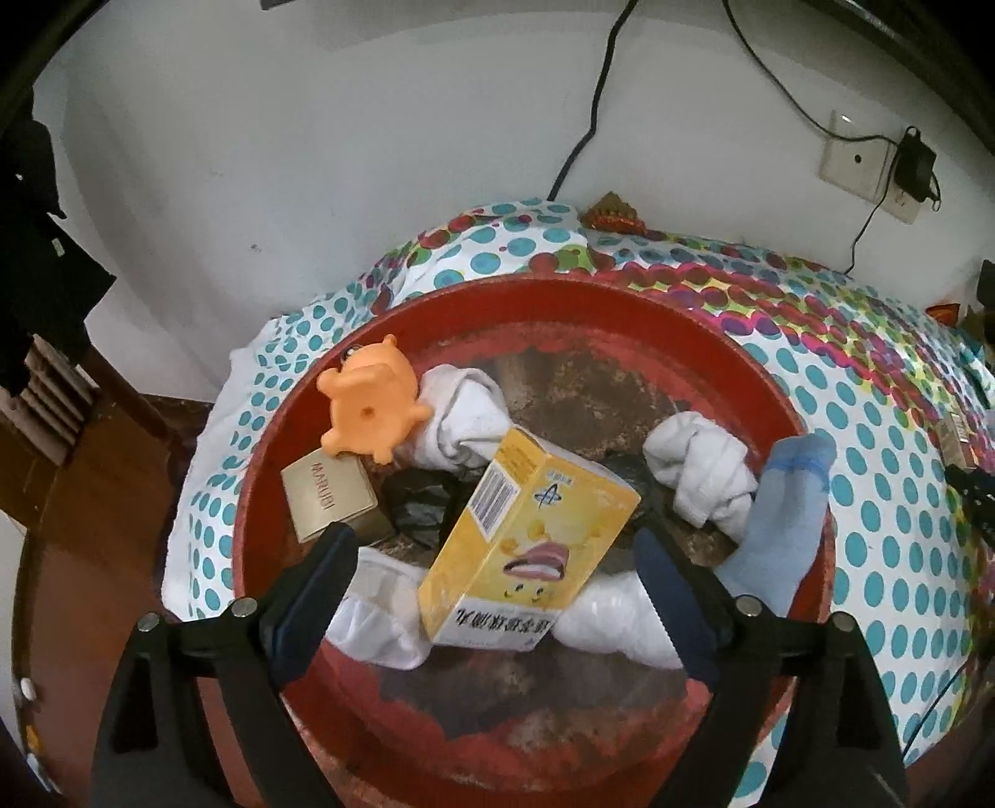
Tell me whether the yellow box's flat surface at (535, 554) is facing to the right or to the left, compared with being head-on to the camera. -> Right.
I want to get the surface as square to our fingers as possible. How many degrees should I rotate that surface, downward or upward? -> Turn it up by 2 deg.
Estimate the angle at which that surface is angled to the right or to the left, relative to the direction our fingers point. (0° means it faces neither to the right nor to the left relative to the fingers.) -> Right by 16 deg.
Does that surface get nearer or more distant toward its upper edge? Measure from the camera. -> Nearer.
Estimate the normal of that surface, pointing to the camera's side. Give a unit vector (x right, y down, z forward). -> [0.29, 0.25, -0.92]
